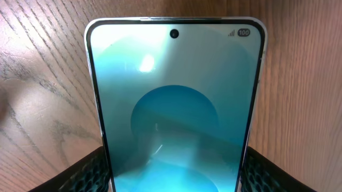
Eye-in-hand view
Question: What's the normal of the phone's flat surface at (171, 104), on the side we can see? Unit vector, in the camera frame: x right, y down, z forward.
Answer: [-0.05, 0.33, -0.94]

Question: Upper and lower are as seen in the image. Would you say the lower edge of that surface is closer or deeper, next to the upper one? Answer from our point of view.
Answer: deeper

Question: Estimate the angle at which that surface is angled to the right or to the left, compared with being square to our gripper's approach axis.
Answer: 2° left

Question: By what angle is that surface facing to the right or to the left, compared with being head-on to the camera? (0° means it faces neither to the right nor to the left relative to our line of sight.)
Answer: 3° left

